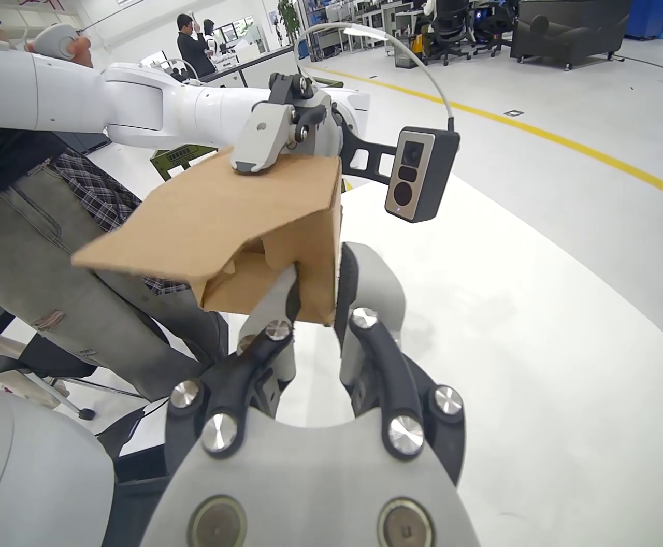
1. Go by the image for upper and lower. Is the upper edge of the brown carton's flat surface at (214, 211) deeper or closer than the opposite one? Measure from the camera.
Deeper
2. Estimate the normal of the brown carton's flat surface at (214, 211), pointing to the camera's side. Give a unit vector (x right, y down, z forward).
x=0.05, y=-0.70, z=-0.71
